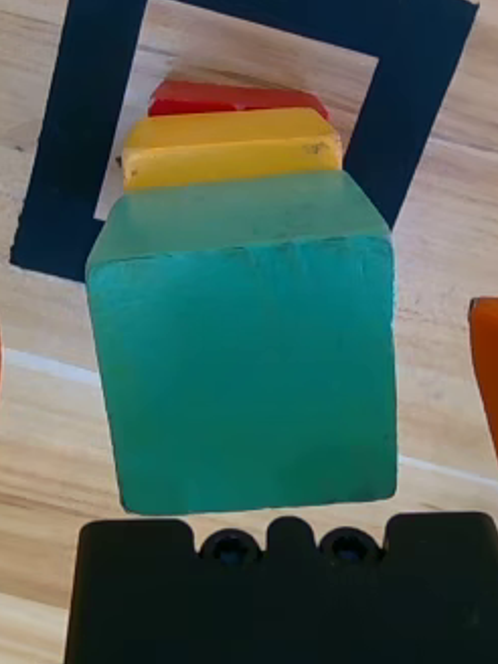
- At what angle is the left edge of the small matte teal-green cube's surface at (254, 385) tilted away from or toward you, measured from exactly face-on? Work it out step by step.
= Normal (right, down, forward): x=0.07, y=0.34, z=-0.94
Result: 5 deg toward
